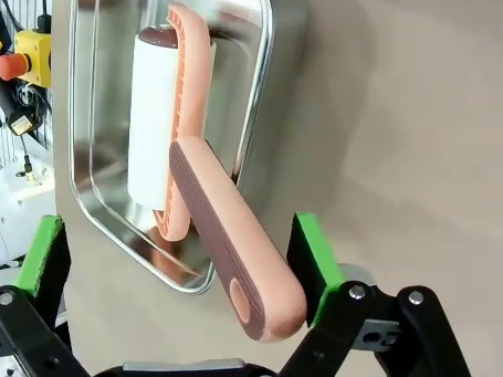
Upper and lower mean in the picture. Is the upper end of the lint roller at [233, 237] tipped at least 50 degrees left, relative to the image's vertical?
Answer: No.
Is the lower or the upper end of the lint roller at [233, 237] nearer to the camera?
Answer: Lower.
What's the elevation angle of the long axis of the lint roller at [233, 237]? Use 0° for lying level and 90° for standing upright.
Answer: 33 degrees.
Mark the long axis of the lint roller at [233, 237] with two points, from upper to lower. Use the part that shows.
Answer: [179, 137] and [288, 337]
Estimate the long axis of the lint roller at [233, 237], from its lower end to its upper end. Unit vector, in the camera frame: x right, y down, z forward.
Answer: x=-0.40, y=-0.57, z=0.72
